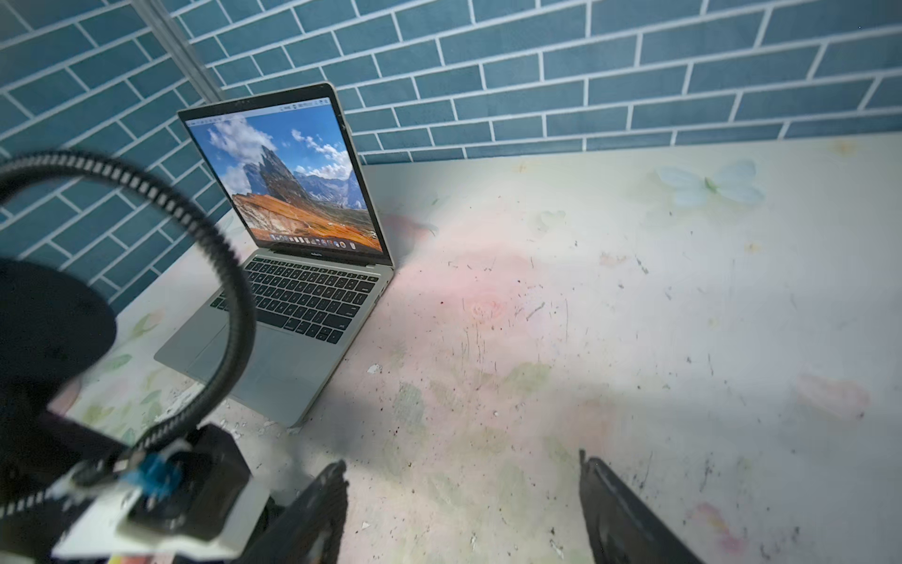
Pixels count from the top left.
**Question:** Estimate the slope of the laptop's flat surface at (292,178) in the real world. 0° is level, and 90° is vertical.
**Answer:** 80 degrees

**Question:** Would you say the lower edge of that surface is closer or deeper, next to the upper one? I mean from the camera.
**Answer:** deeper

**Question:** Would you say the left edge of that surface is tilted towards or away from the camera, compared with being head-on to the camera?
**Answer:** away from the camera

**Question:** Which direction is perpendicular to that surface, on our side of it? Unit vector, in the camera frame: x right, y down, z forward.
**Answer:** (-0.41, 0.62, -0.66)

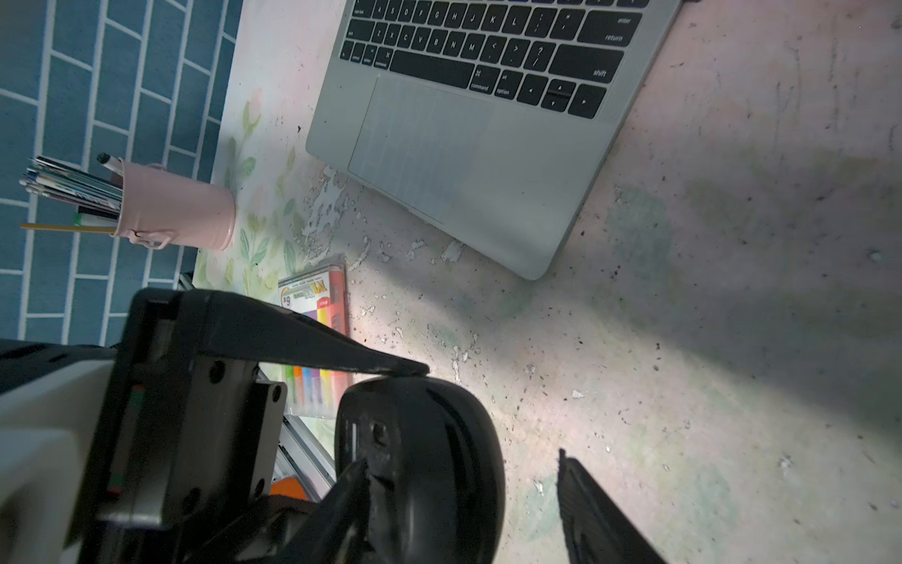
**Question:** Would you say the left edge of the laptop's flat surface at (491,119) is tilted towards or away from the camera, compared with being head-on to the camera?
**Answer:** away from the camera

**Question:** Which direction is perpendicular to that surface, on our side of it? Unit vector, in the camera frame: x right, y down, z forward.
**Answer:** (-0.56, -0.05, -0.83)

